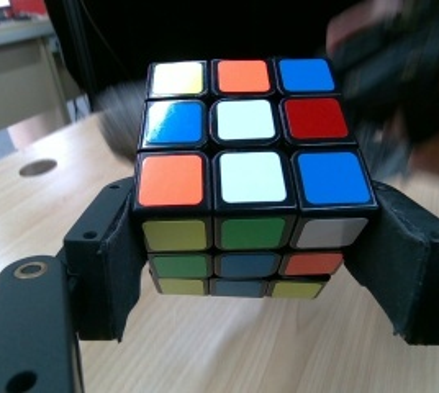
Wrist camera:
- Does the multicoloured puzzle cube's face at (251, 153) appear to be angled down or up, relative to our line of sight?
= up
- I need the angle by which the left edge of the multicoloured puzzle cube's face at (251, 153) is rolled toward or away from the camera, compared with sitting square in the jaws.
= away by 2 deg
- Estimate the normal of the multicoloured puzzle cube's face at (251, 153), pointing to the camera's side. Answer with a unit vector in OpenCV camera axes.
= [0.00, -0.51, -0.86]
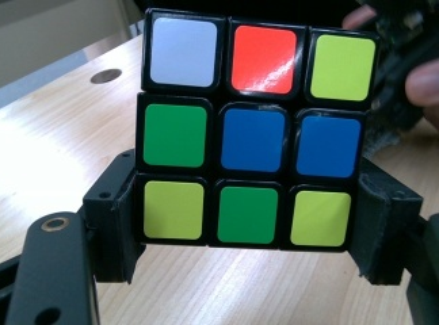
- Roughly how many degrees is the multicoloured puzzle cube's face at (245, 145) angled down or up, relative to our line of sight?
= down by 4 deg
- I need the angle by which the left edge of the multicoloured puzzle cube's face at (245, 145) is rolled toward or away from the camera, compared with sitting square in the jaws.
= away by 1 deg
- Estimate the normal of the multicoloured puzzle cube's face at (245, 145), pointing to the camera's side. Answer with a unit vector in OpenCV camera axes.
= [0.04, 0.13, -0.99]
